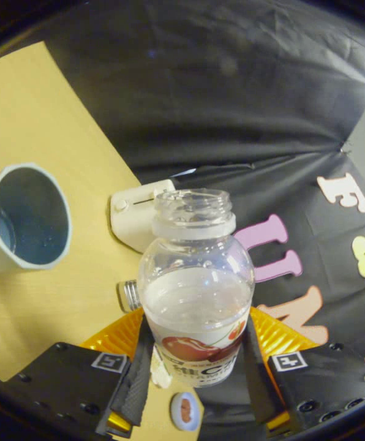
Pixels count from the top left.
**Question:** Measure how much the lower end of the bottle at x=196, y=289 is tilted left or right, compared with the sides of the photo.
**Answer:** 2° right.

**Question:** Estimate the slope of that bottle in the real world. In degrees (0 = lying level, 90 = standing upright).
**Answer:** 21°.

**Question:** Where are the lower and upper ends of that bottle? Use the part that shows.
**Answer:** x=201, y=386 and x=193, y=189

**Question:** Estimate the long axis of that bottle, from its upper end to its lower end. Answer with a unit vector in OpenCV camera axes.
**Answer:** x=0.02, y=1.00, z=0.00

